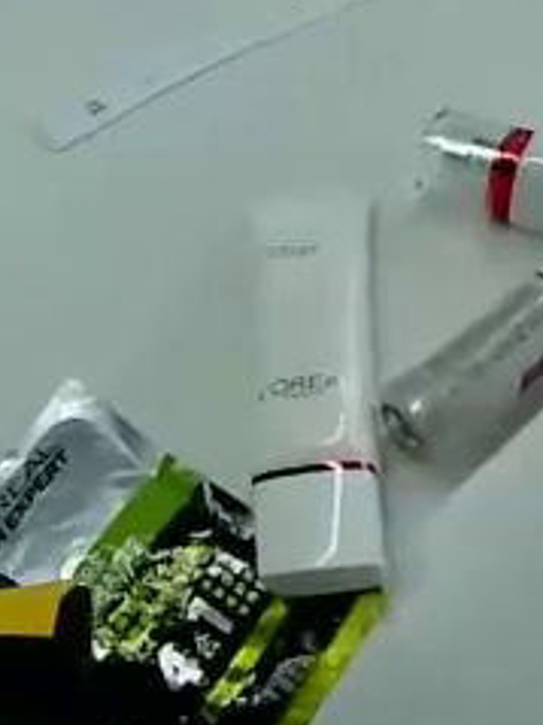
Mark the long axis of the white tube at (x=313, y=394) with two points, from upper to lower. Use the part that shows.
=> (x=314, y=195) and (x=323, y=592)
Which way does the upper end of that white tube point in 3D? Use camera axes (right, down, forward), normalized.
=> x=0.04, y=-0.75, z=0.66
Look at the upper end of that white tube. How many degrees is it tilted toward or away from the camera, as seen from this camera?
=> 43° away from the camera
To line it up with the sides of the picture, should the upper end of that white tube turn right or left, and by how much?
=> Turn it 1° right
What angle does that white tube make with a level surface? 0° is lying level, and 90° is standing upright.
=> 7°
